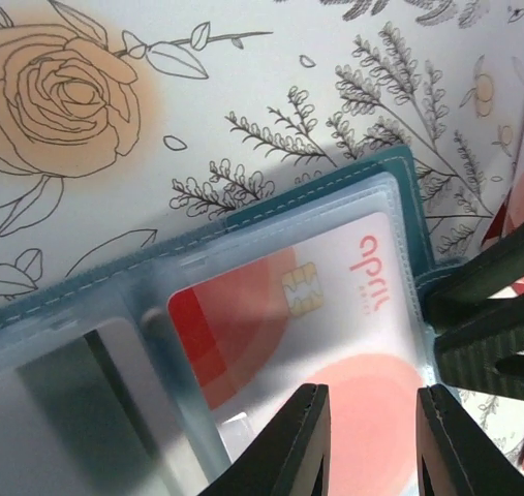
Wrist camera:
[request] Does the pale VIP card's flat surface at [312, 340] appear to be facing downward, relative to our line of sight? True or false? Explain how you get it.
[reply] Normal (right, down, forward): [0.31, 0.18, -0.93]
Result: True
